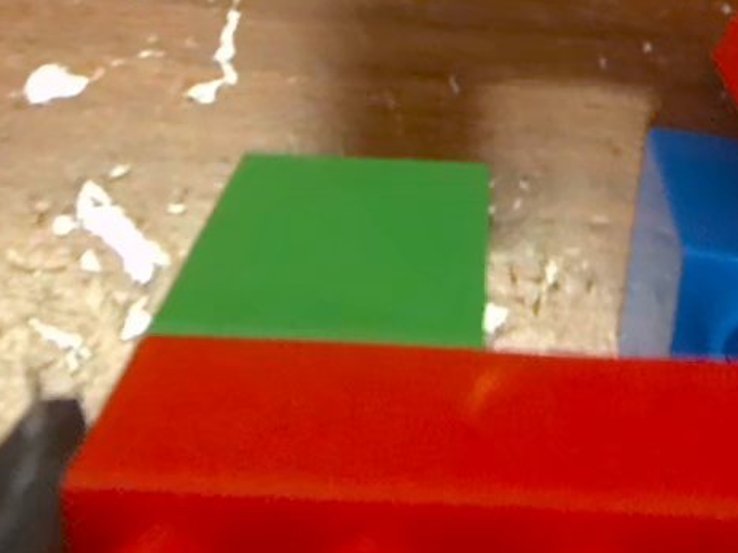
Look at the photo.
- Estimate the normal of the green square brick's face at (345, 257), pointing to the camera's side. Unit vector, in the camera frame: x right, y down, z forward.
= [0.02, -0.88, -0.48]
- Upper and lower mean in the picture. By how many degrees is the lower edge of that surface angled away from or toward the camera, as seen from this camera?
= 62° toward
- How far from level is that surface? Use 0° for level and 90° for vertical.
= 87°
